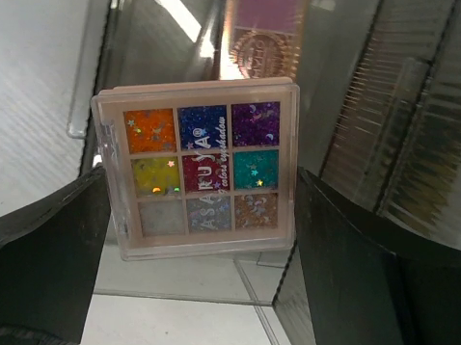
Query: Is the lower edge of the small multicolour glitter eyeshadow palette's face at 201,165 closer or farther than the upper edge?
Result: Farther
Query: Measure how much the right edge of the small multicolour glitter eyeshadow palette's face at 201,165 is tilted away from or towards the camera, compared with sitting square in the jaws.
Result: Away from the camera by 3 degrees
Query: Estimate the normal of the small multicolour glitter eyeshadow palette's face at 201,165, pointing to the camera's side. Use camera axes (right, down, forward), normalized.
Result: (0.08, 0.51, -0.86)
